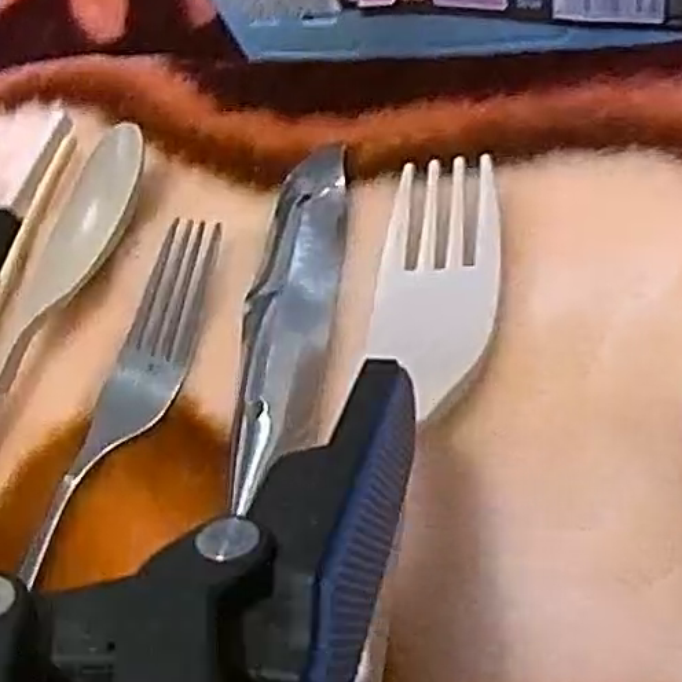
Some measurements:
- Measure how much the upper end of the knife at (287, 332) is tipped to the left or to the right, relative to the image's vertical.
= 11 degrees to the right
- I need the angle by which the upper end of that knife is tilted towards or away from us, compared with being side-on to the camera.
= 33 degrees away from us
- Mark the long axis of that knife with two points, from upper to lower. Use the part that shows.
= (328, 148) and (254, 517)
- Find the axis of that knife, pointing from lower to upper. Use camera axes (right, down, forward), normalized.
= [0.14, -0.84, 0.53]
